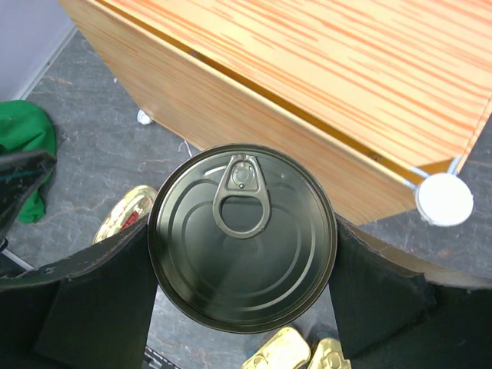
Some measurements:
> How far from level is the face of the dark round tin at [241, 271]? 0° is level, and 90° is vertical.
10°
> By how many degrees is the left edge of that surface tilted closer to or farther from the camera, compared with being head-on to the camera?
4° farther from the camera
